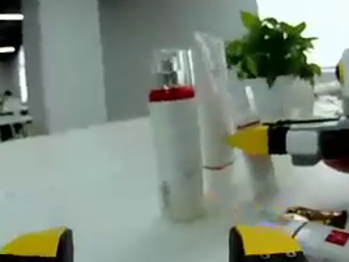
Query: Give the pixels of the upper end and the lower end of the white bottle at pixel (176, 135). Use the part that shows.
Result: (169, 49) and (180, 221)
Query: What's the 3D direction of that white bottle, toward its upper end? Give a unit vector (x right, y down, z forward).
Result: [-0.07, -0.99, -0.10]
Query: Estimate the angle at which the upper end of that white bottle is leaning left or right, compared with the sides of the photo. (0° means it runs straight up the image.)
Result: 4 deg left
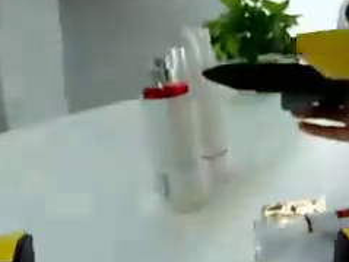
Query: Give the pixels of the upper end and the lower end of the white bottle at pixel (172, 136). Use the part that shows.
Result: (160, 60) and (184, 212)
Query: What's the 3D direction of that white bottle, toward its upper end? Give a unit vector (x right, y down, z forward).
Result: [-0.15, -0.97, -0.19]
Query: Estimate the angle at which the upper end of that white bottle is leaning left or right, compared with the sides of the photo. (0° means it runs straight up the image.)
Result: 9 deg left
